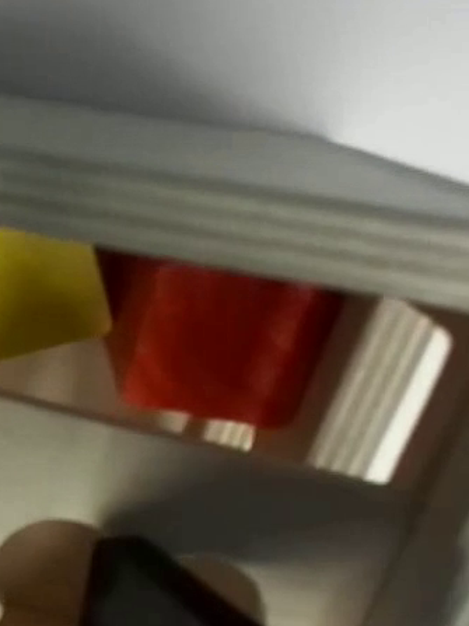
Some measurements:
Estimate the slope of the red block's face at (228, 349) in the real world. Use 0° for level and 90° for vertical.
10 degrees
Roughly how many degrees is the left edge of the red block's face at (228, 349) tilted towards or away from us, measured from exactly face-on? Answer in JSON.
{"direction": "towards", "degrees": 1}
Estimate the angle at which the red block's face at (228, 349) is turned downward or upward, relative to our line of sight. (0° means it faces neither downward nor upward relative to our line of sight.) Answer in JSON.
{"direction": "down", "degrees": 16}
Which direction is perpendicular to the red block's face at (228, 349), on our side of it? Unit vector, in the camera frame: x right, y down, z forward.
(0.03, 0.25, -0.97)
